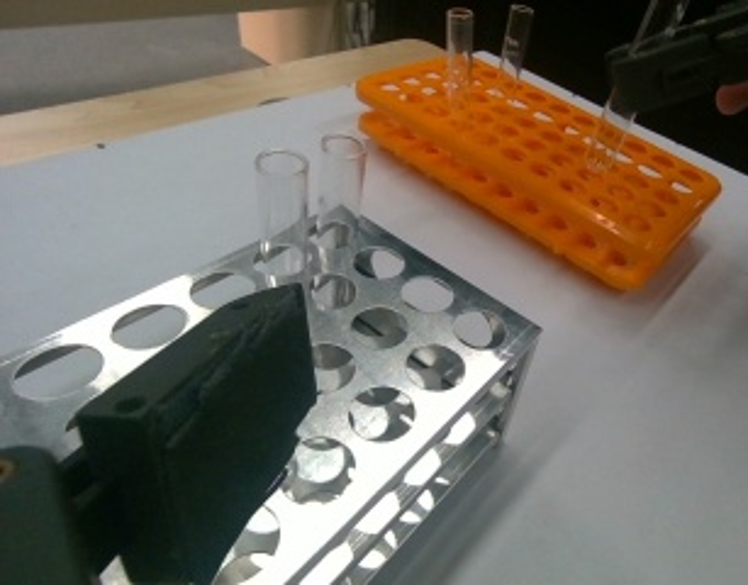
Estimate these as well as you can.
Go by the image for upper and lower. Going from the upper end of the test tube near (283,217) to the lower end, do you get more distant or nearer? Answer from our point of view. more distant
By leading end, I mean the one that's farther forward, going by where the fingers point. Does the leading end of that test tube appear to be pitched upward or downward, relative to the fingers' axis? down
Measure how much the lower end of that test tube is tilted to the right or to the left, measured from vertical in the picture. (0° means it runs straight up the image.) 1° right
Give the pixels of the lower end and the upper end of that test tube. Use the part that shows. (284,283) and (282,150)
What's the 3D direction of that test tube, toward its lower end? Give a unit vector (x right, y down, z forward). x=-0.11, y=0.66, z=0.75
